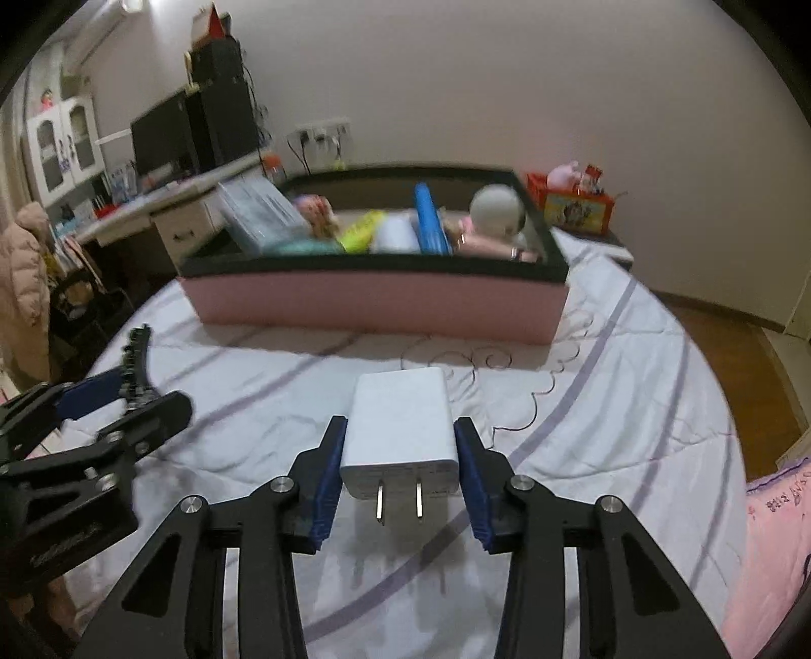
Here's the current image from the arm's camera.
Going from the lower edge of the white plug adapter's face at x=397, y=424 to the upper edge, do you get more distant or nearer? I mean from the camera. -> More distant.
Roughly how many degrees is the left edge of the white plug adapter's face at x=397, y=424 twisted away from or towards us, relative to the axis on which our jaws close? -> 7° away.
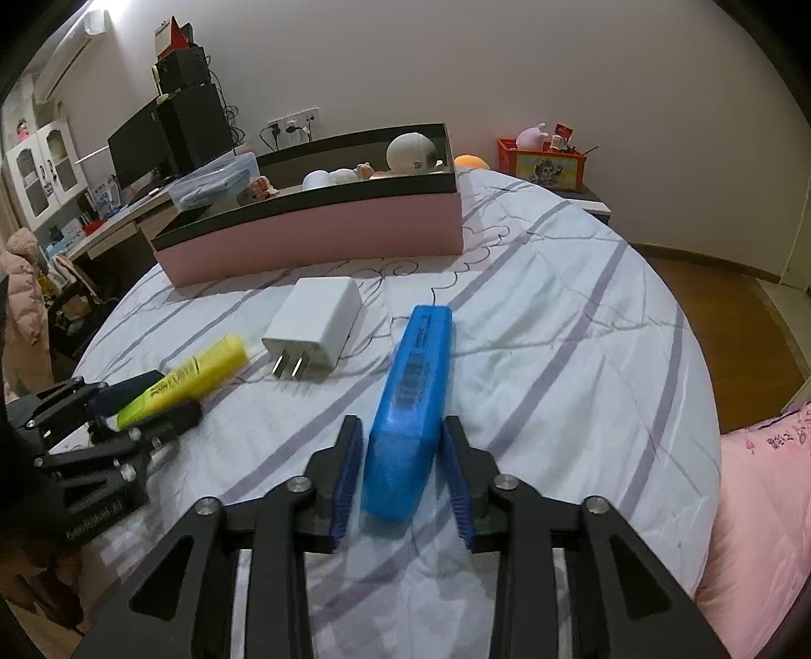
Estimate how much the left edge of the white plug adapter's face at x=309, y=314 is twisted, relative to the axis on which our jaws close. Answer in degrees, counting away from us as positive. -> 9
